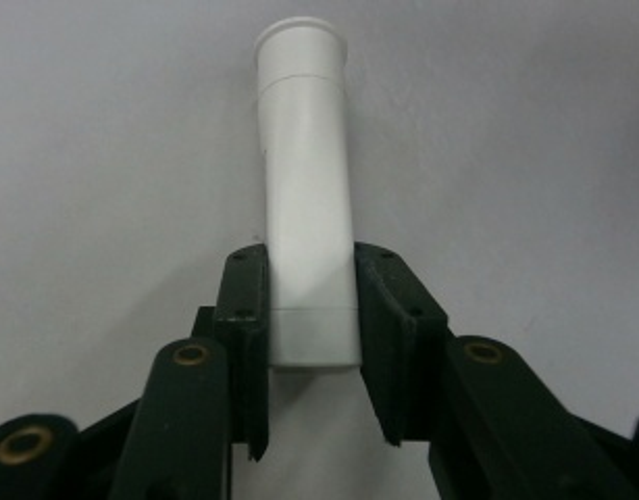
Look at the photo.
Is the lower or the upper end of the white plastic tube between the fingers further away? Upper
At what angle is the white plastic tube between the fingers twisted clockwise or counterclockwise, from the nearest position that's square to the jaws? 2 degrees counterclockwise
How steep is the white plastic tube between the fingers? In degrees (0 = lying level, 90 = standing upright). 4 degrees
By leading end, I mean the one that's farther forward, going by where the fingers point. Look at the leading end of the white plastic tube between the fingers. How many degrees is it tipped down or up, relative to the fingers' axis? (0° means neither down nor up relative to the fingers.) 54 degrees up
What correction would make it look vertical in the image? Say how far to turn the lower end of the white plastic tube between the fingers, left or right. Turn it 3 degrees left
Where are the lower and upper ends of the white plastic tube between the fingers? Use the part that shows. (x=317, y=368) and (x=298, y=17)
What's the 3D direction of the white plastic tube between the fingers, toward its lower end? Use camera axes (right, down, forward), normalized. x=0.06, y=0.95, z=-0.31
